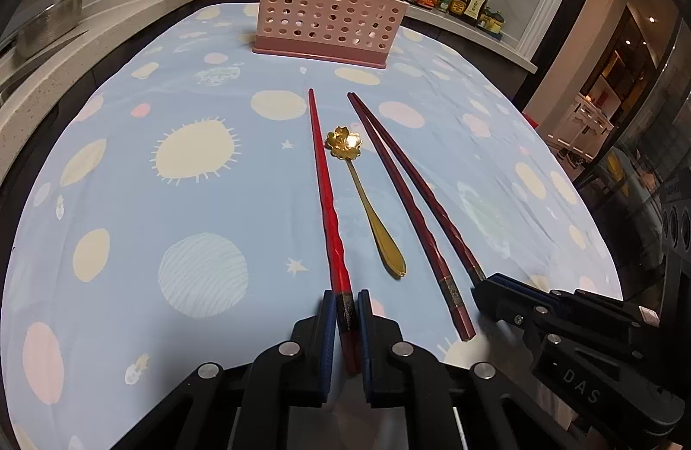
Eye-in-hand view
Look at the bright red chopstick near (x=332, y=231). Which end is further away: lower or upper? Upper
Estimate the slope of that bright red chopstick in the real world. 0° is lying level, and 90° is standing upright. 1 deg
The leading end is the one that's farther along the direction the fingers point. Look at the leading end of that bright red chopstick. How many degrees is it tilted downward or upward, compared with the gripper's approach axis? Up by 42 deg
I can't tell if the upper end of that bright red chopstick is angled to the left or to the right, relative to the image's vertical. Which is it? Left
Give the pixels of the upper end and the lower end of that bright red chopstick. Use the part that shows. (x=310, y=88) and (x=357, y=374)
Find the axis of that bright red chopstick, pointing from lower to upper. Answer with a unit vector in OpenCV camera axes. [-0.16, -0.83, 0.54]
